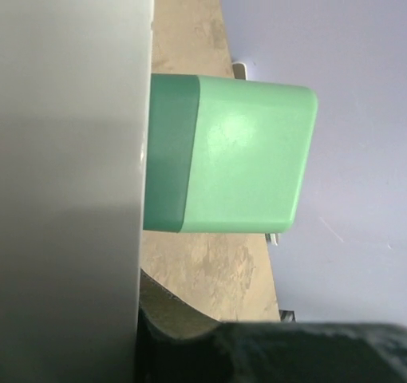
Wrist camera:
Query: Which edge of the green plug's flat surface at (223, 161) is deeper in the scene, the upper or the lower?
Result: Lower.
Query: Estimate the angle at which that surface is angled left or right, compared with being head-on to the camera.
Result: 25° right.
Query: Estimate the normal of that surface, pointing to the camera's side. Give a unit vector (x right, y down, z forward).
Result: x=0.37, y=0.21, z=-0.90
